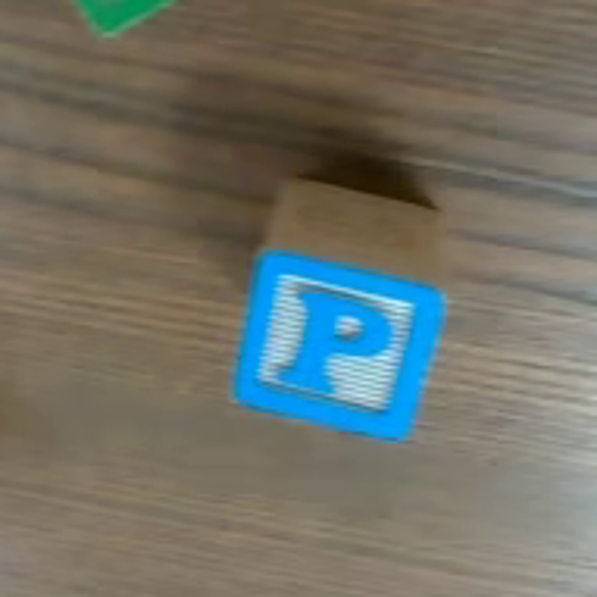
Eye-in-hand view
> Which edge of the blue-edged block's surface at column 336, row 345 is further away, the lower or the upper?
the lower edge
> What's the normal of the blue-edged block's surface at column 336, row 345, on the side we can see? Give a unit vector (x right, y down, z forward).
[-0.12, 0.50, -0.86]
